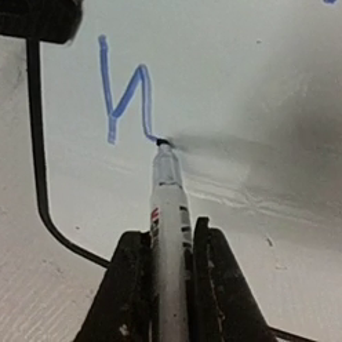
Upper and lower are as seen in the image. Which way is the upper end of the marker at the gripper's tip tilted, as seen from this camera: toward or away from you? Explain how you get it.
Ends: upper [167, 139]; lower [173, 341]
Axis, lower to upper (right, down, forward): x=-0.02, y=-0.46, z=0.89
Result: Away

